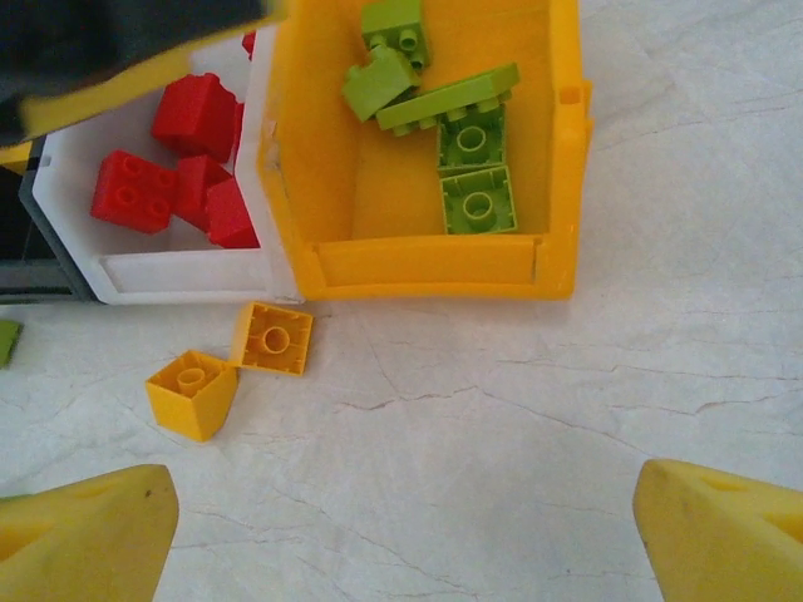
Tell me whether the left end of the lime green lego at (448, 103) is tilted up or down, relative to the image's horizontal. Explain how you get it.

Ends: left (379, 126); right (520, 79)
Result: down

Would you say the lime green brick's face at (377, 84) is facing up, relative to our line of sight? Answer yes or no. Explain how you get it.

Normal (right, down, forward): [-0.18, -0.13, -0.97]
Result: yes

